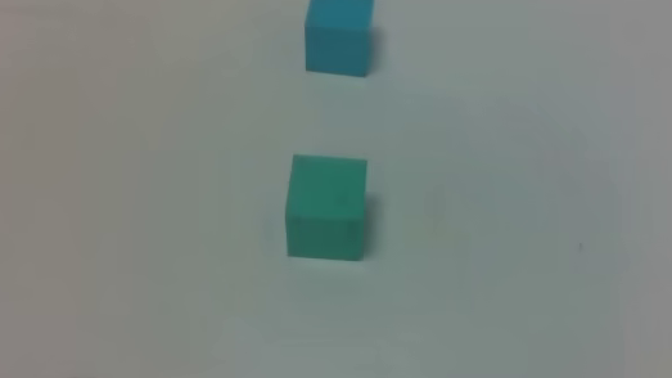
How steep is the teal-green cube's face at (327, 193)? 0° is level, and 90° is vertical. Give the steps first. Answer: Normal (right, down, forward): x=0.02, y=-0.58, z=-0.82
Up: x=0.04, y=-0.63, z=-0.77
Result: 4°
